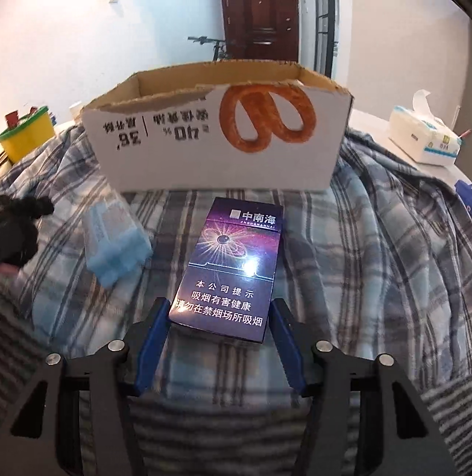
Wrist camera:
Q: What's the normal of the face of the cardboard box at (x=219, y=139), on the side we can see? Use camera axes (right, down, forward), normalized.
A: (-0.05, 0.77, -0.63)
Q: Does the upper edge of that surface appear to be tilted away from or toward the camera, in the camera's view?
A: Toward.
